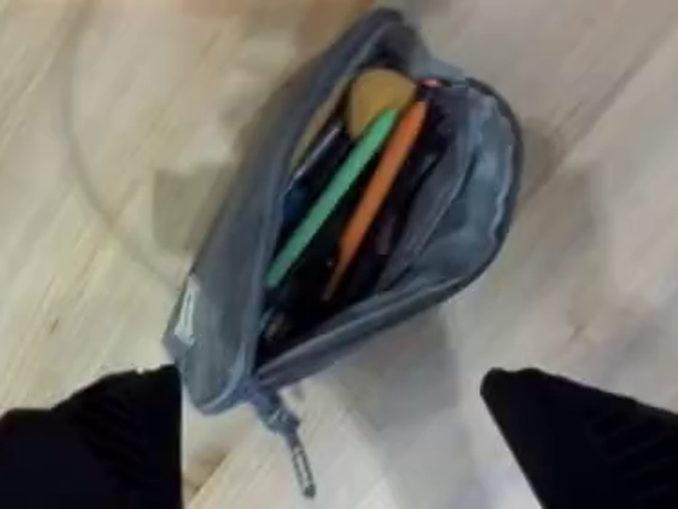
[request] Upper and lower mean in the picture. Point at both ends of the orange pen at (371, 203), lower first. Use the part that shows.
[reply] (323, 298) and (422, 98)
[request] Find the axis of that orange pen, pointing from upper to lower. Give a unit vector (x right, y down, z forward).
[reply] [-0.42, 0.89, 0.20]
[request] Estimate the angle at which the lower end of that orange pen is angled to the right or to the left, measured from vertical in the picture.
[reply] 26° to the left
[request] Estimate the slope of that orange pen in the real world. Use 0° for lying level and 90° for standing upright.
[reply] 4°
